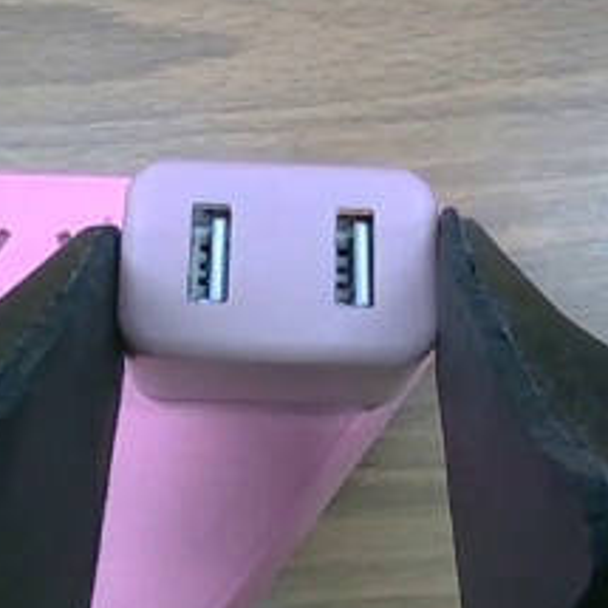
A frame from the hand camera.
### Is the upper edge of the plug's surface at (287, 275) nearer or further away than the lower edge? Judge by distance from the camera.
further away

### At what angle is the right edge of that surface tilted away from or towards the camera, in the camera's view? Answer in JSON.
{"direction": "none", "degrees": 0}

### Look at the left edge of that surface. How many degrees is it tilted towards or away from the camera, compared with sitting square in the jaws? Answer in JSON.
{"direction": "towards", "degrees": 3}

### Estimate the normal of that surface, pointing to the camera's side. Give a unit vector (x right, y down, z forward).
(0.02, -0.14, -0.99)

